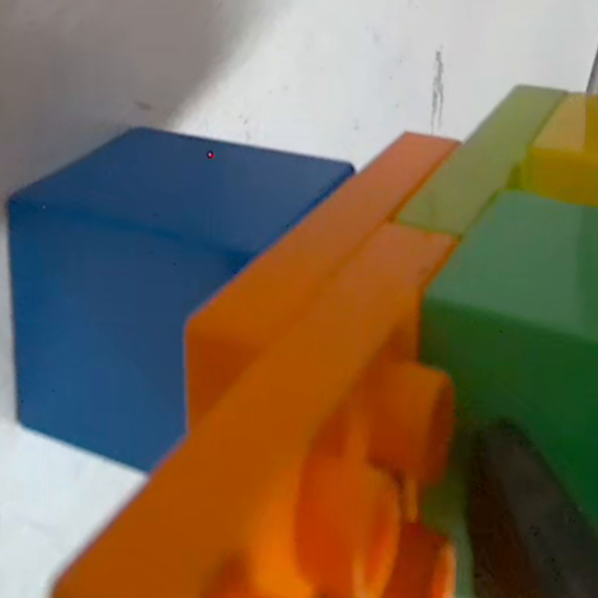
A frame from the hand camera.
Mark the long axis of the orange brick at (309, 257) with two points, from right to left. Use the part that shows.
(444, 131) and (168, 389)
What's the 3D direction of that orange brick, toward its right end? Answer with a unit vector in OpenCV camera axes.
x=0.52, y=-0.45, z=0.72
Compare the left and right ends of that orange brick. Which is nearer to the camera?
Left
